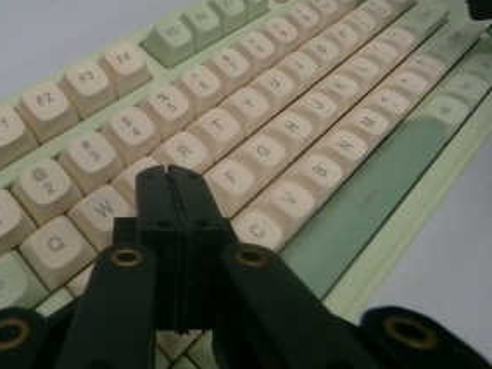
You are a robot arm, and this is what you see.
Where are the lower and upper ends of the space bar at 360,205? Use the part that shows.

296,279 and 434,121

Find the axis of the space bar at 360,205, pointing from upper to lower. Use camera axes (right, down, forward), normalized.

[-0.59, 0.54, -0.59]

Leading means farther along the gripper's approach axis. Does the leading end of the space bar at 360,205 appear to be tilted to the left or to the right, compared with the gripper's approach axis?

Right

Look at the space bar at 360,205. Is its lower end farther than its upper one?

No

